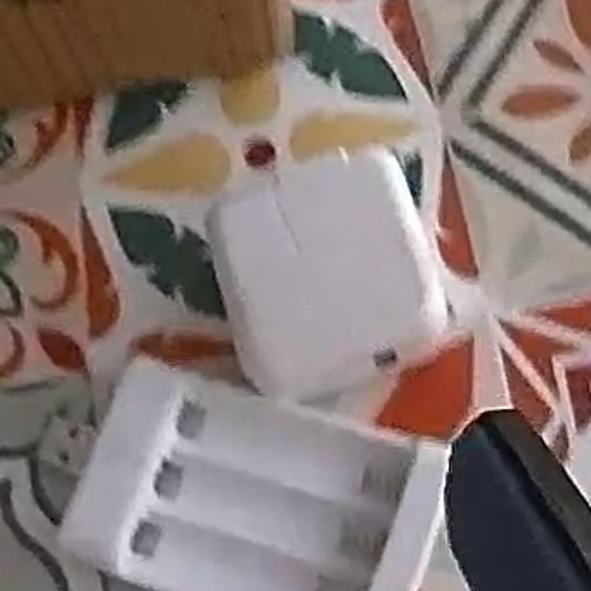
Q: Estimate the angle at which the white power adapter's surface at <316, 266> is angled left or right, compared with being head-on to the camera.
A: Left by 5 degrees
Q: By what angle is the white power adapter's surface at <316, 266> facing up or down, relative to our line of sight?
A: Up by 20 degrees
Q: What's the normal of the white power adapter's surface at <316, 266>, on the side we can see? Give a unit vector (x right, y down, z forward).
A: [-0.09, -0.32, -0.94]
